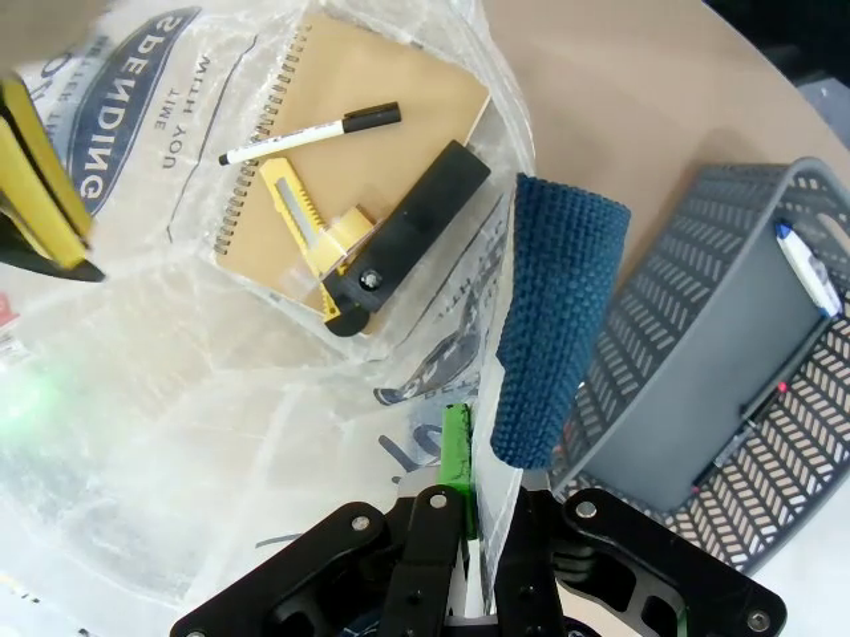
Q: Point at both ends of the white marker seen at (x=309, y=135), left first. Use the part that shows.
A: (x=219, y=163) and (x=400, y=112)
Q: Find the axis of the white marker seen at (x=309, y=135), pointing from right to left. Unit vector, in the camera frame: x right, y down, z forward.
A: [-0.97, 0.15, 0.18]
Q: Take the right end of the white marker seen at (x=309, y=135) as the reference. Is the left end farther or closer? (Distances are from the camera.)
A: farther
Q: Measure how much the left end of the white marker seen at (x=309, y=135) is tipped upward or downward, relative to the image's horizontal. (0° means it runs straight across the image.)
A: down by 16 degrees
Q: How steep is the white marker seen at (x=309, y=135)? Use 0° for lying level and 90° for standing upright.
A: 3 degrees
